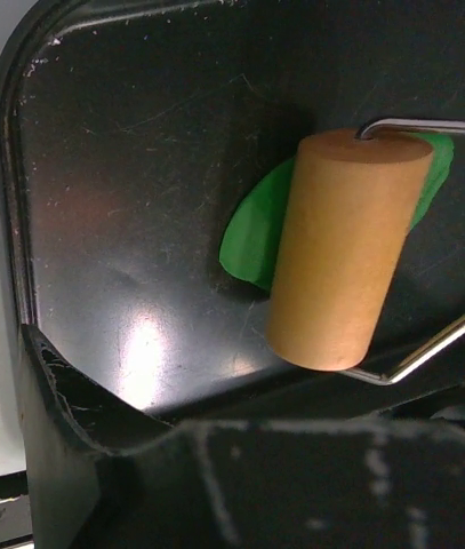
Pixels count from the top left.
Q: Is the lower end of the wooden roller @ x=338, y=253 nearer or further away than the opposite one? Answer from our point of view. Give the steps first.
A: Ends: lower x=314, y=369; upper x=363, y=130
Axis, upper to lower (right, down, forward): x=-0.07, y=0.86, z=0.51
Result: further away
